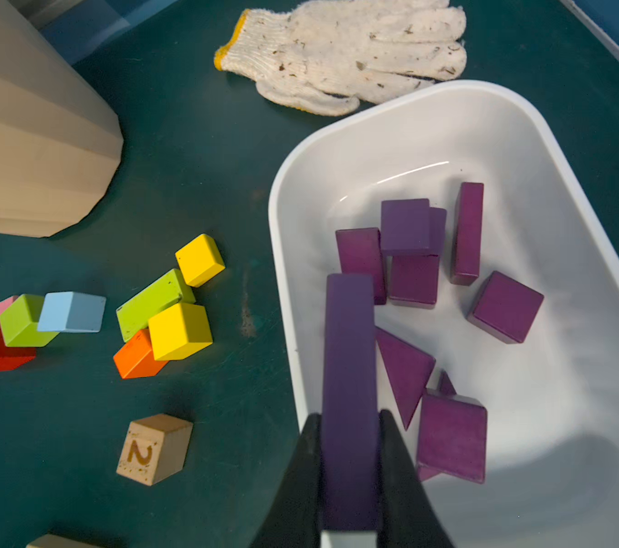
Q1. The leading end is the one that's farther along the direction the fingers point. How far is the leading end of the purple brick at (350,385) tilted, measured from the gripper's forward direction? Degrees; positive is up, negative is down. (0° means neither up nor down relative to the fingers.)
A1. 40

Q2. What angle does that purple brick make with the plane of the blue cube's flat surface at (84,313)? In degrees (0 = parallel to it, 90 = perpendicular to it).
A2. 3°

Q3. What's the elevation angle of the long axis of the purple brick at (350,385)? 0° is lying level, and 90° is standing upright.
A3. 6°

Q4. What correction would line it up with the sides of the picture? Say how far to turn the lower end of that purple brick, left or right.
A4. 0°

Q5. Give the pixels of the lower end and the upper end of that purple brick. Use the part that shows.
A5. (351,531) and (350,273)

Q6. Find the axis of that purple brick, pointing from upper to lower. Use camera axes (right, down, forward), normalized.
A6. x=-0.05, y=0.94, z=-0.35

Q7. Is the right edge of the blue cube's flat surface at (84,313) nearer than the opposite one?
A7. No

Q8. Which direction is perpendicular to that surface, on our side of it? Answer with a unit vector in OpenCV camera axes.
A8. x=0.94, y=-0.04, z=-0.34

